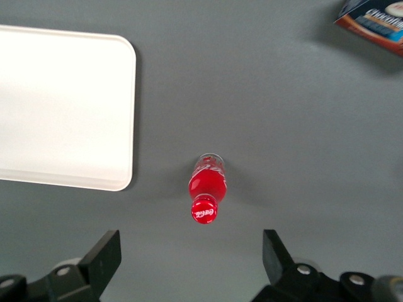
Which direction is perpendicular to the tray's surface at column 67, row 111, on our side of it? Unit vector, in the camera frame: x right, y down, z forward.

(-0.05, 0.19, -0.98)

